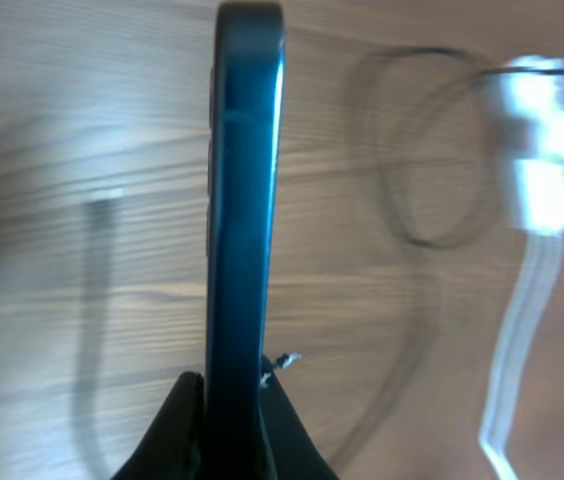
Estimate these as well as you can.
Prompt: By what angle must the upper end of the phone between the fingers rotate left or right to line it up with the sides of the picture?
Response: Turn it left by 3°

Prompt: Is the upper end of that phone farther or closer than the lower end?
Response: Closer

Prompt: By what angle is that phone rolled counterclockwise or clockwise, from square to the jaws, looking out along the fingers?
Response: Clockwise by 1°

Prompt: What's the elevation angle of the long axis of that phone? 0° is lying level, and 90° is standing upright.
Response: 4°

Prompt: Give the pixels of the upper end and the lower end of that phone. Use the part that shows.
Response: (250,3) and (228,475)

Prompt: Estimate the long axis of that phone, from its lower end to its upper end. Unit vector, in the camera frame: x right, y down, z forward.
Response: (0.07, -0.97, -0.23)

